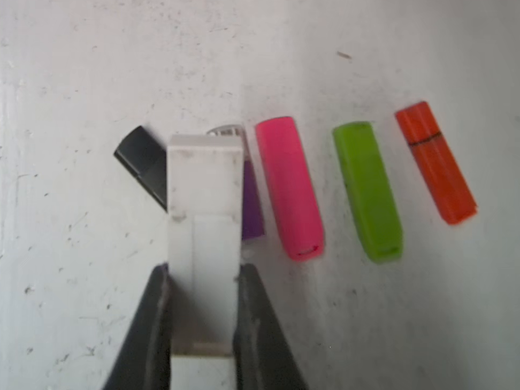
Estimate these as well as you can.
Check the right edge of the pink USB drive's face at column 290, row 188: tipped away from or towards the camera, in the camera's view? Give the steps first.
Normal (right, down, forward): (0.34, -0.04, -0.94)
Result: away from the camera
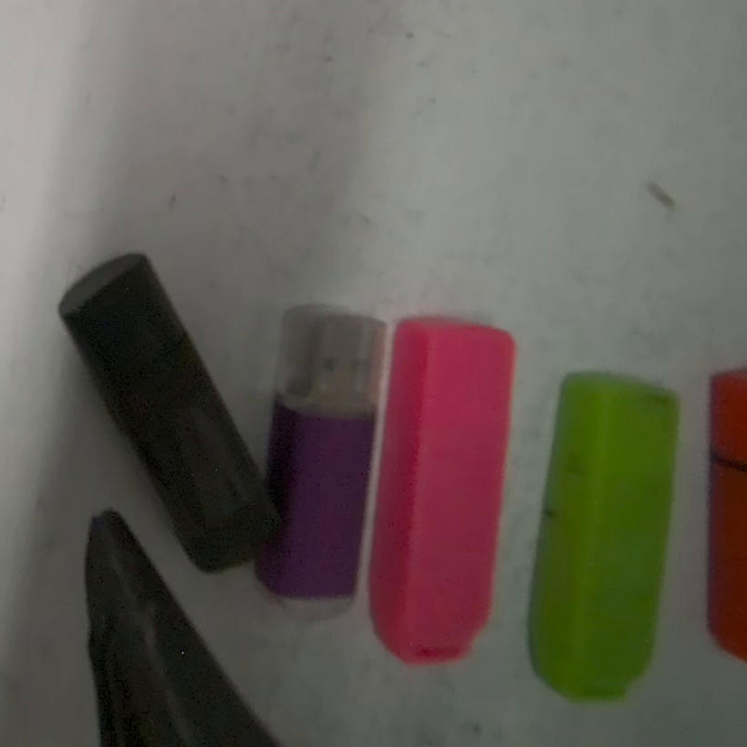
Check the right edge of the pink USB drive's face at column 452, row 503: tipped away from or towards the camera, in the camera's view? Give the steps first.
Normal (right, down, forward): (0.67, 0.25, -0.70)
Result: away from the camera
